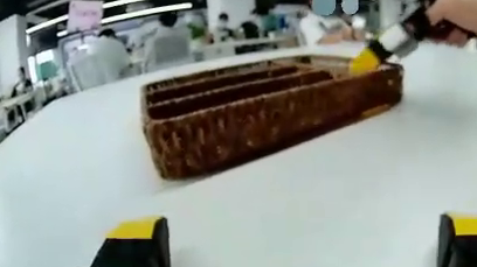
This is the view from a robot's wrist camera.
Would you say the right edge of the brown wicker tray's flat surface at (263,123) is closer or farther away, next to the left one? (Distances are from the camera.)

Farther away

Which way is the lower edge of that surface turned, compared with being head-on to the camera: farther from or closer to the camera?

Farther

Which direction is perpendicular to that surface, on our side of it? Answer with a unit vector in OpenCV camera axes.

(0.37, 0.26, -0.89)

